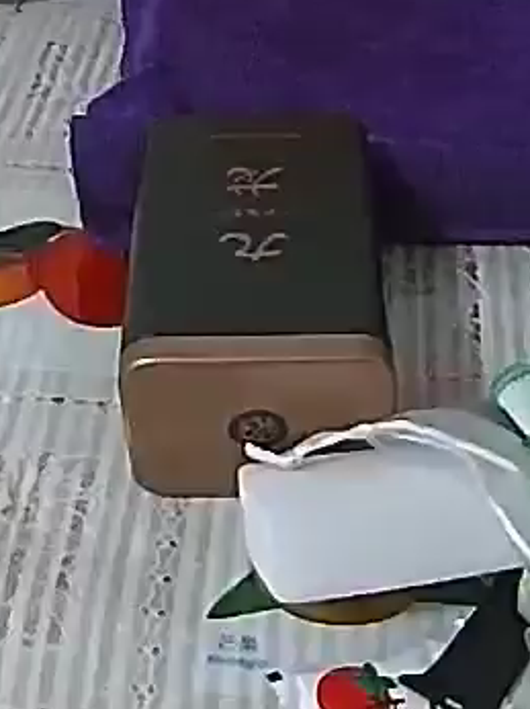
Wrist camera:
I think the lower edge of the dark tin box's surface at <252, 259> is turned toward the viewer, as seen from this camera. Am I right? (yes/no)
Yes

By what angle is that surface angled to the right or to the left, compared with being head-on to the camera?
Left by 3°

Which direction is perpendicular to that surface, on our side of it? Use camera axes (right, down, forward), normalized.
x=-0.03, y=-0.68, z=-0.73

